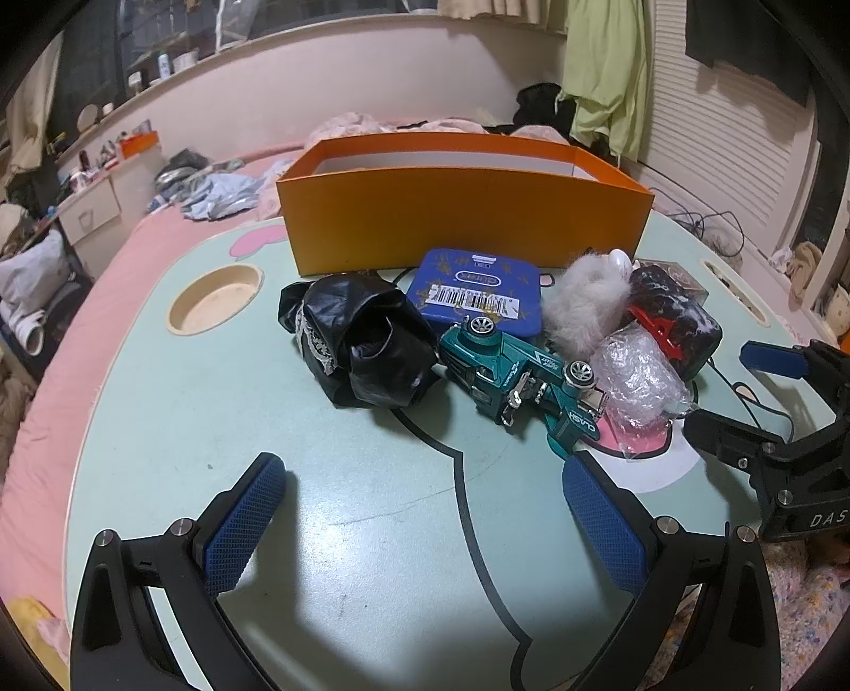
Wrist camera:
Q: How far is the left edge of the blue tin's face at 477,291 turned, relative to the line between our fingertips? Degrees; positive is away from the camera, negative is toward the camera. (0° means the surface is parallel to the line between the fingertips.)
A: 1
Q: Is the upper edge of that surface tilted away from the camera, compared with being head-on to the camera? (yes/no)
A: yes
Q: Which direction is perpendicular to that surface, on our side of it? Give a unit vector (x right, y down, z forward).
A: (0.01, -0.69, -0.73)
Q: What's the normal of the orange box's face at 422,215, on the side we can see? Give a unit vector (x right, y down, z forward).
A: (0.01, 0.72, -0.69)
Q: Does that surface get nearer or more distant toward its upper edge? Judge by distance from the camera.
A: nearer
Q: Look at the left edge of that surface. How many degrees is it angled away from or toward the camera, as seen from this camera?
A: 0 deg
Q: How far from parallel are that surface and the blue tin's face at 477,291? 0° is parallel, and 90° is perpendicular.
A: 90 deg
